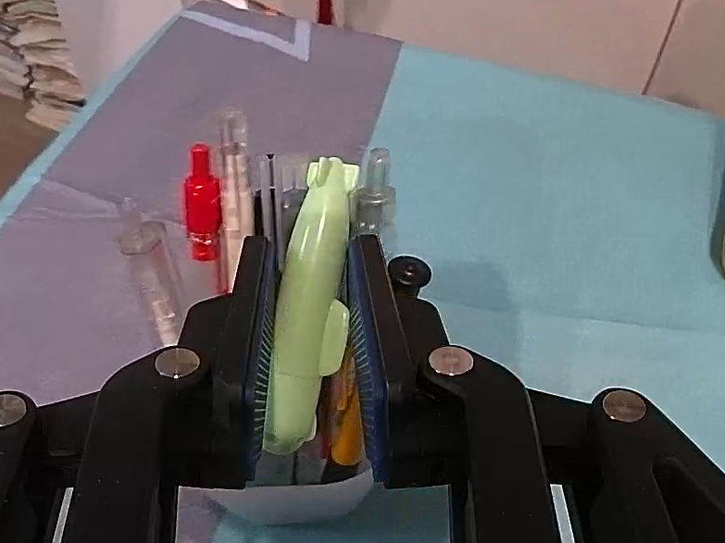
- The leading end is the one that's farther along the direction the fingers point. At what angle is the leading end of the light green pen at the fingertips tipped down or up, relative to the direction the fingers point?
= Up by 56 degrees.
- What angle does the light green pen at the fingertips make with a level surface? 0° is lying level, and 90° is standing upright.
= 28 degrees.
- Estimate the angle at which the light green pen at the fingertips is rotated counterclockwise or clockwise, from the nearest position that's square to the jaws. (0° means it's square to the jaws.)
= Clockwise by 11 degrees.
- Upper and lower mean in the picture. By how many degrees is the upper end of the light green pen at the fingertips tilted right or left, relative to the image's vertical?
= Right by 9 degrees.
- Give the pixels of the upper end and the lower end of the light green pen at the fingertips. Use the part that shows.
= 334,158 and 286,455
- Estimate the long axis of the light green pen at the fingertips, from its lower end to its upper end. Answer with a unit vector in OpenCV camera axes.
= [0.14, -0.99, 0.06]
